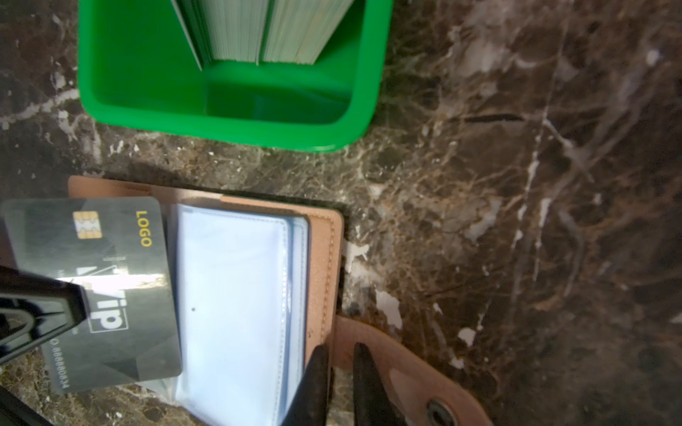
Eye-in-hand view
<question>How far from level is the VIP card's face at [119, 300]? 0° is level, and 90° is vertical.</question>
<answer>29 deg</answer>
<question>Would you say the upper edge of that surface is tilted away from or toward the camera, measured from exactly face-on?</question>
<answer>toward</answer>
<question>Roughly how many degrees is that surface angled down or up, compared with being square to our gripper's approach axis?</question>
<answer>up by 17 deg</answer>
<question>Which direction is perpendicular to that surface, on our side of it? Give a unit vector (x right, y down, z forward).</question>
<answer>[0.21, 0.14, -0.97]</answer>
